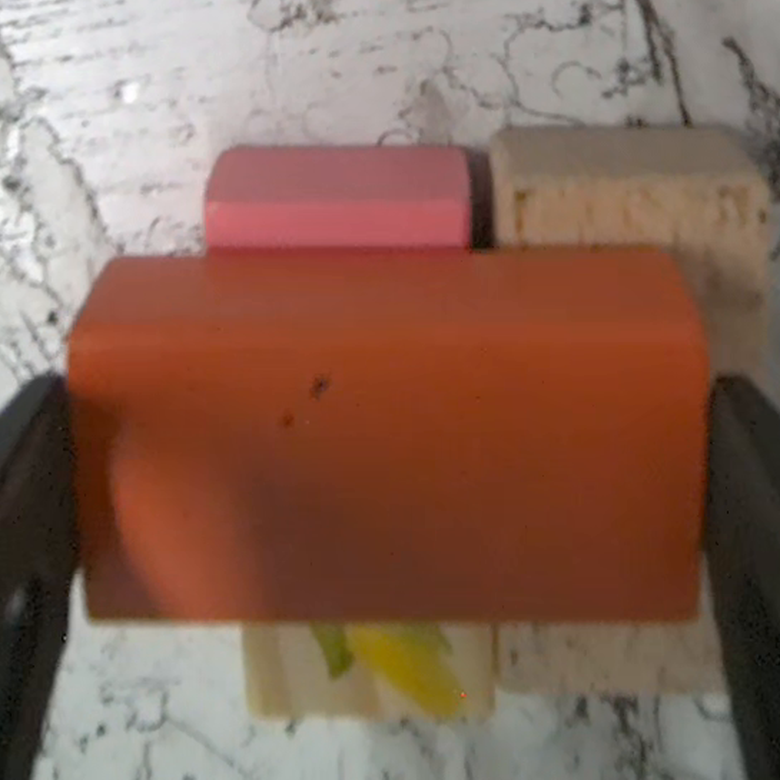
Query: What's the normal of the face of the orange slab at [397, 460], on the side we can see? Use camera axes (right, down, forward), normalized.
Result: (-0.02, 0.58, -0.82)
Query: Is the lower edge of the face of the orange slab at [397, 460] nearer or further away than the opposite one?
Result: Further away.
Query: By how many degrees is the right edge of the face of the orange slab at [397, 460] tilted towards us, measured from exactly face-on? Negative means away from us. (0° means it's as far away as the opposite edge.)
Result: 1
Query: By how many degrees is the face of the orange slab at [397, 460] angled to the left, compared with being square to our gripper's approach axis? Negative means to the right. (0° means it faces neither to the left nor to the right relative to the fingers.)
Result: 1
